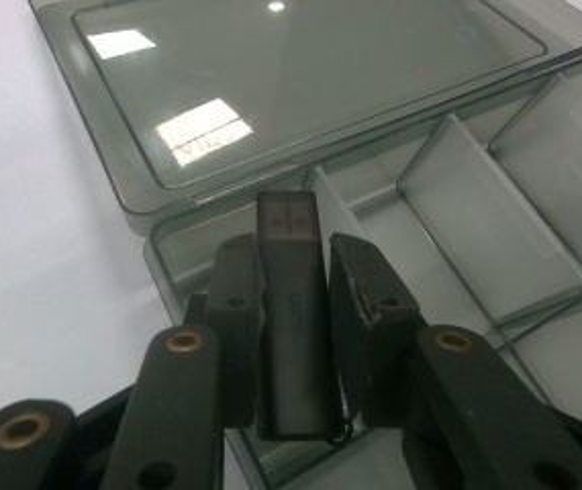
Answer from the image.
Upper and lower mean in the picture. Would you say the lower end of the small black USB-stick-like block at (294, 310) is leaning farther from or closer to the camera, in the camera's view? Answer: Closer to the camera.
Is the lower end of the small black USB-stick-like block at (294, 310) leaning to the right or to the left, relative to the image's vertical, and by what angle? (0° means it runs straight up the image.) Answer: 3° to the right.
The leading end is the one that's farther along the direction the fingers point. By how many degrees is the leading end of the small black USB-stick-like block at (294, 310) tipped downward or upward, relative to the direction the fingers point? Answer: 44° upward.
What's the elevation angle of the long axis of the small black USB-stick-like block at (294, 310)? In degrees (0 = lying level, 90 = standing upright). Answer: 5°.
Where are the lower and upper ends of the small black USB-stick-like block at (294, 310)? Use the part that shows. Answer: (302, 438) and (287, 191)
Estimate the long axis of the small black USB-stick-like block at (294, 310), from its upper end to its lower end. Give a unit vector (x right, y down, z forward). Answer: (0.05, 0.88, -0.48)
